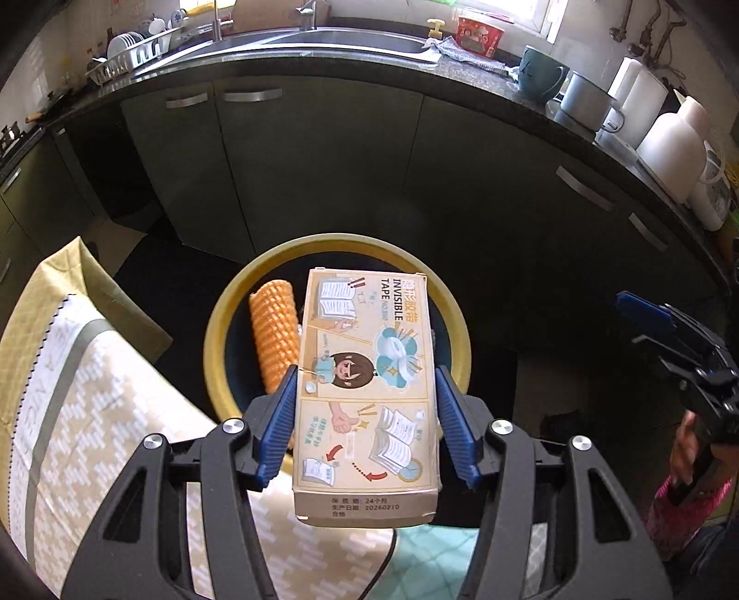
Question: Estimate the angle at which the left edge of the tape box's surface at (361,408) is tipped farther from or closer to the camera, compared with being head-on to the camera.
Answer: closer by 3°

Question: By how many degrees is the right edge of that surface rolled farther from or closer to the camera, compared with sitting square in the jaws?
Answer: farther by 3°

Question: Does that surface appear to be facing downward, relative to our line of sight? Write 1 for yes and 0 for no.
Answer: 0

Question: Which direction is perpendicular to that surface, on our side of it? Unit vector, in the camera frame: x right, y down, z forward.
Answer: x=0.07, y=-0.51, z=-0.86

